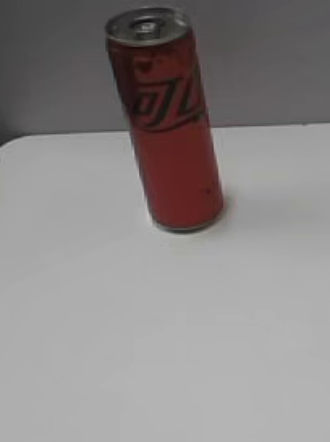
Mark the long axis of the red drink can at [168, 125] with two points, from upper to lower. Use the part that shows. [142, 8] and [192, 231]
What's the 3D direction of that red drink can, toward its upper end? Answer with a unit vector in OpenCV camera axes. (-0.18, -0.80, -0.57)
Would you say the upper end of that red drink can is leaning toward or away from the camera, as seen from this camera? toward the camera
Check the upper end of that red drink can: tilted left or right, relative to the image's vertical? left
